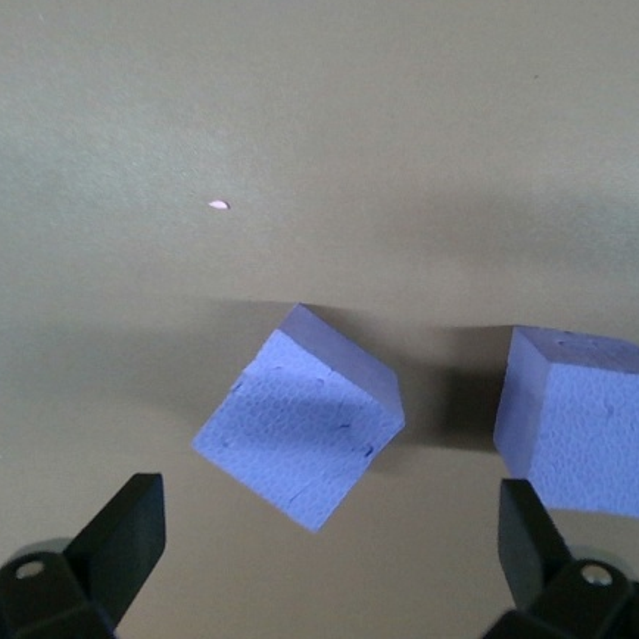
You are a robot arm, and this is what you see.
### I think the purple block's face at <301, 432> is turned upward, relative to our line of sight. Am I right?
No

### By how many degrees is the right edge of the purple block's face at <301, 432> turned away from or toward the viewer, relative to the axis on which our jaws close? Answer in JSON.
{"direction": "none", "degrees": 0}

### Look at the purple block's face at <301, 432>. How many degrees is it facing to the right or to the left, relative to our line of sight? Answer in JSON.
{"direction": "left", "degrees": 7}

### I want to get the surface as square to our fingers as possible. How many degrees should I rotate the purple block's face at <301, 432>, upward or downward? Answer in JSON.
{"turn": "up", "degrees": 4}

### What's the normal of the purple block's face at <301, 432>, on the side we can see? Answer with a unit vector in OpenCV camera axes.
[-0.08, 0.20, -0.98]

